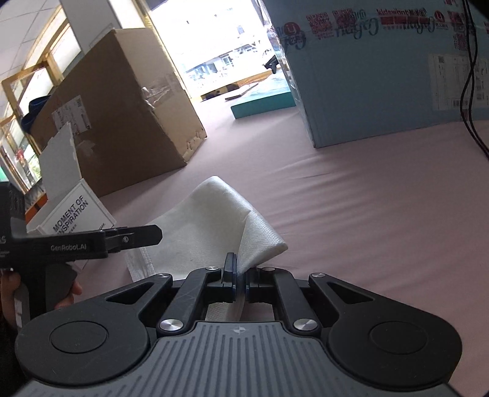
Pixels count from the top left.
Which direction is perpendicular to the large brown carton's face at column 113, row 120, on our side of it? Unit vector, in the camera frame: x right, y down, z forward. [-0.16, 0.64, -0.75]
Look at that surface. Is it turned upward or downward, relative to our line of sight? Downward.
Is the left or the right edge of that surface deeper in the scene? The left edge.
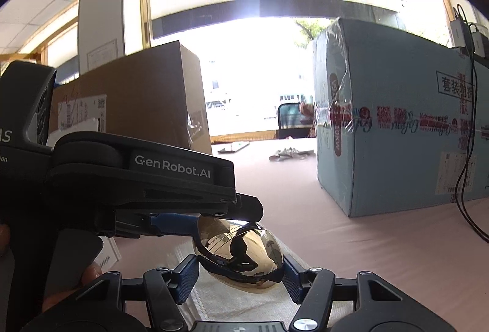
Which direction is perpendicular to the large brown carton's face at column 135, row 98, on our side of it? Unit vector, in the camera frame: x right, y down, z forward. [-0.03, 0.23, -0.97]
